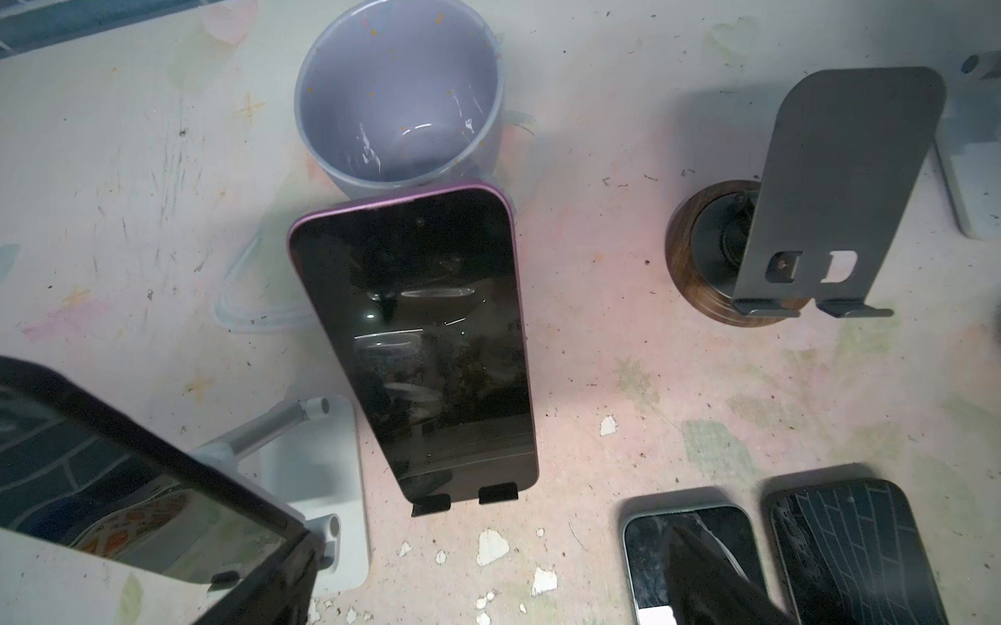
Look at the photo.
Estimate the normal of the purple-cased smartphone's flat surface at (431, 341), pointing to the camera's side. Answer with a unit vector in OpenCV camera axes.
[0.09, 0.51, -0.85]
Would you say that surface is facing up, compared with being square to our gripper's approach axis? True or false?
false
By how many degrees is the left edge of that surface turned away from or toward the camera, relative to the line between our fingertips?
toward by 3°
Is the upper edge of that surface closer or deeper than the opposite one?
closer
